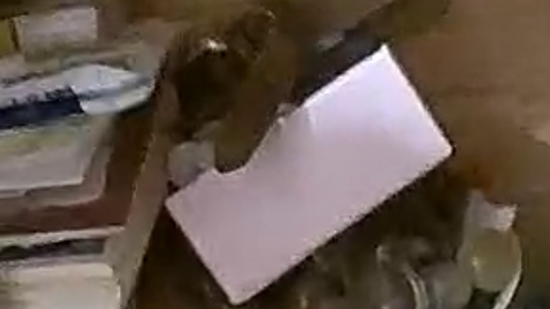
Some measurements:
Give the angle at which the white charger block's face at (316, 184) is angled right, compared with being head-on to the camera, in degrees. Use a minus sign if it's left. -1
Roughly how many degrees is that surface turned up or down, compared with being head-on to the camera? 8 degrees down
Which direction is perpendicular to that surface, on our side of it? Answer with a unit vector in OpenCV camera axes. x=-0.05, y=0.11, z=-0.99
